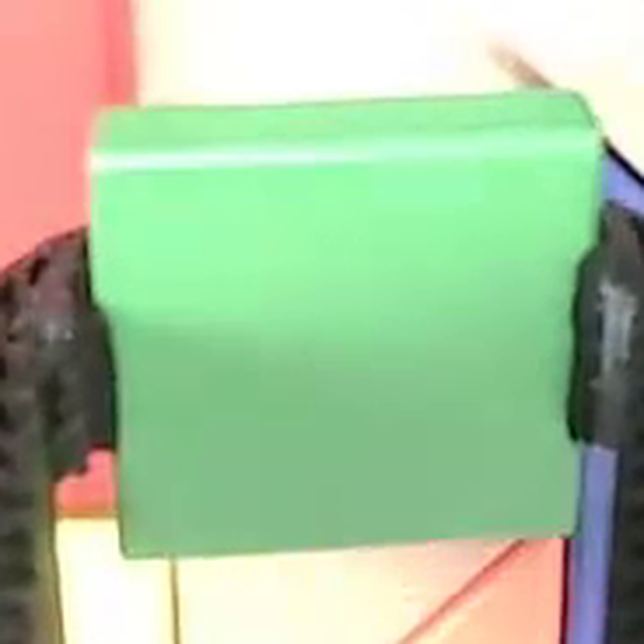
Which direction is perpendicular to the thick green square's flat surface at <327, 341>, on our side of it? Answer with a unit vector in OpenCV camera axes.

[0.06, 0.47, -0.88]

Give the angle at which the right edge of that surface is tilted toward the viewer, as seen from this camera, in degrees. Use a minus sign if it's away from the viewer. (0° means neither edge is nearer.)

-4

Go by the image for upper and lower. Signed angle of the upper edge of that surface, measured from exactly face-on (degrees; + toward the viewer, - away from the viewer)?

29

